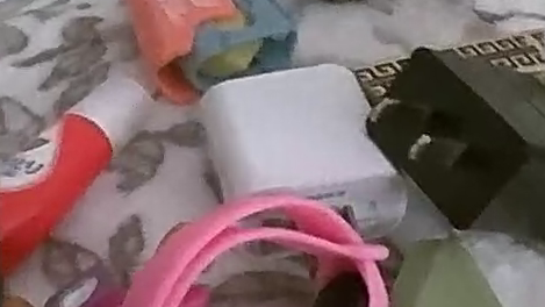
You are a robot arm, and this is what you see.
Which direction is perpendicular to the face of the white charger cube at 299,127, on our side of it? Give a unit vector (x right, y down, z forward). x=-0.03, y=-0.71, z=-0.70
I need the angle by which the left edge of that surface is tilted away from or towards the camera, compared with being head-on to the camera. 0 degrees.
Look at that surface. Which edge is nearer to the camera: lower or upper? Lower.
